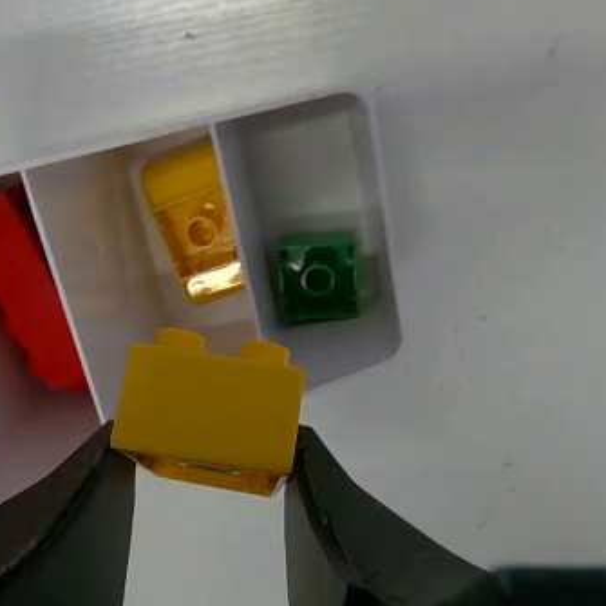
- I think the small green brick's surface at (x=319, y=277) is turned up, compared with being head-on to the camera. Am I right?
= nope
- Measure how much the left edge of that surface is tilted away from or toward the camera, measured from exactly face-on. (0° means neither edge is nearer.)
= 7° away from the camera
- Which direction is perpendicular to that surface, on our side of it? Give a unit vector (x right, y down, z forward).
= x=-0.14, y=0.31, z=-0.94
